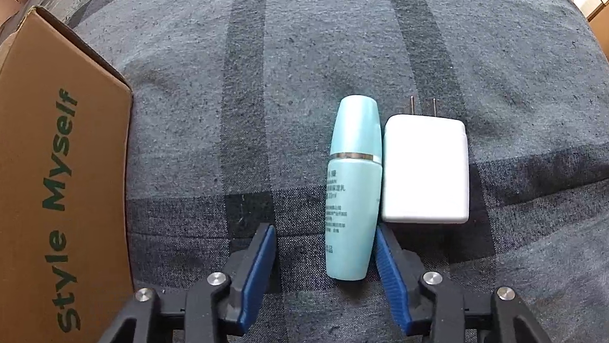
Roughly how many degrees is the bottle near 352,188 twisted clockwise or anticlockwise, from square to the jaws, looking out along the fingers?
Clockwise by 5°
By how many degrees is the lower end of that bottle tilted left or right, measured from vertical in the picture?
Left by 4°
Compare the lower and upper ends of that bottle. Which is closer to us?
The lower end
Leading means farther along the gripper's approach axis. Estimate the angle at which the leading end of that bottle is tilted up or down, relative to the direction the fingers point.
Up by 63°
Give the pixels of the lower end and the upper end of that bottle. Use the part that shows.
345,280 and 357,95
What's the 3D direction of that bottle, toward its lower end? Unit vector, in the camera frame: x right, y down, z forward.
[-0.10, 0.98, -0.17]
